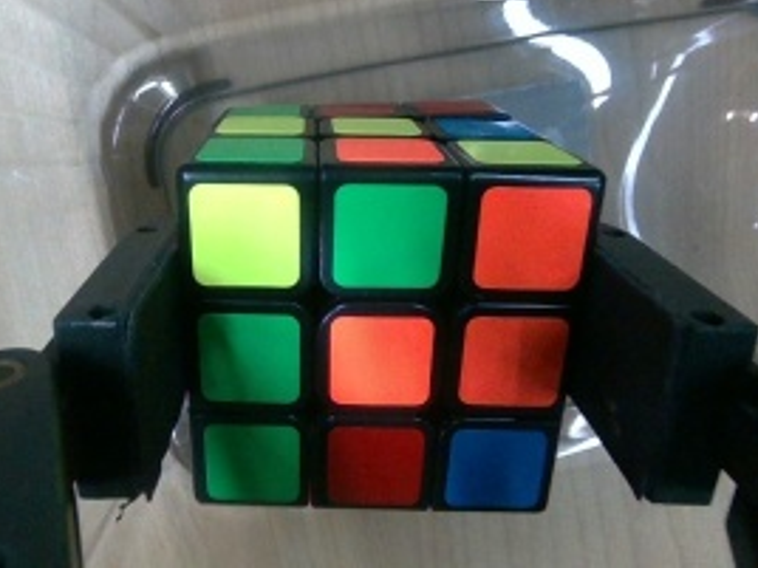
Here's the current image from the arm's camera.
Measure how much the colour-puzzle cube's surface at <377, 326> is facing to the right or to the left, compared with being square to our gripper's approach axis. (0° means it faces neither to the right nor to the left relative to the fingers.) left by 1°
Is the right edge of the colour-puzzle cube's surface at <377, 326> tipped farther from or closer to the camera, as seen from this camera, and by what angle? farther by 6°
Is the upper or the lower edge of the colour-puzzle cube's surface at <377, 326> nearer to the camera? upper
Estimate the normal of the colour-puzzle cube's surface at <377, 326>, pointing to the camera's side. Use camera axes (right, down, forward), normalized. (0.10, 0.32, -0.94)
